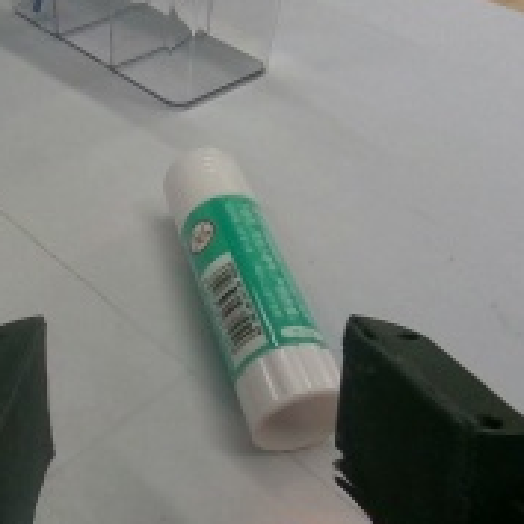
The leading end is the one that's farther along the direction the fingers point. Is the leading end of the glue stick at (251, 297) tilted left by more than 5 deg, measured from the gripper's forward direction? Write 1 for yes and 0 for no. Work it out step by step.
Ends: upper (189, 151); lower (313, 444)
Axis, lower to upper (right, down, forward): [-0.32, -0.69, 0.65]
Fingers: [-0.19, -0.21, 0.96]
Result: 1

